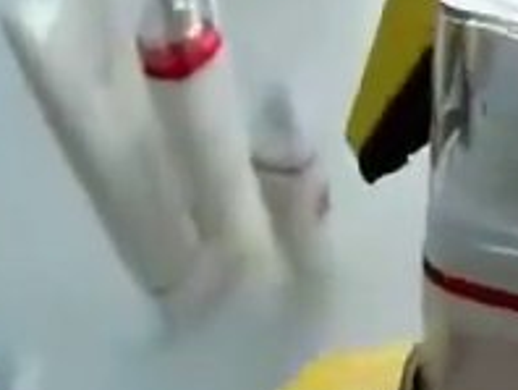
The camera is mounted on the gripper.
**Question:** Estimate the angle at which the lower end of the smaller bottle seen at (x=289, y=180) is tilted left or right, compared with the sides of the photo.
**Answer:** 14 degrees right.

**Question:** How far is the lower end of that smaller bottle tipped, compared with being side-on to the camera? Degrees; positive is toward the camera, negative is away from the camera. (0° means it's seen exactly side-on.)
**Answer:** -39

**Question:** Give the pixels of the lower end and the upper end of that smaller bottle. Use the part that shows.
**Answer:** (x=314, y=274) and (x=268, y=85)

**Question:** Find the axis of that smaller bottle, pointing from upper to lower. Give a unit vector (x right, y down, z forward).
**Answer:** (0.22, 0.75, 0.62)

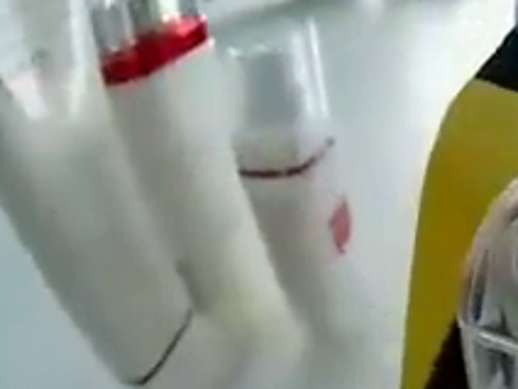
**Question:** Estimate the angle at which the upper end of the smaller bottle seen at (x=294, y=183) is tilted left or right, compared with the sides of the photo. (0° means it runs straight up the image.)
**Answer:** 12 degrees left.

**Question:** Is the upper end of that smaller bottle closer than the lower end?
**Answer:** Yes.

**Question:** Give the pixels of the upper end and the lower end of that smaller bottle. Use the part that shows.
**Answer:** (x=270, y=33) and (x=332, y=332)

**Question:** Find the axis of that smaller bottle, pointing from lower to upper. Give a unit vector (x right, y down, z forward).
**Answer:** (-0.25, -0.89, -0.38)

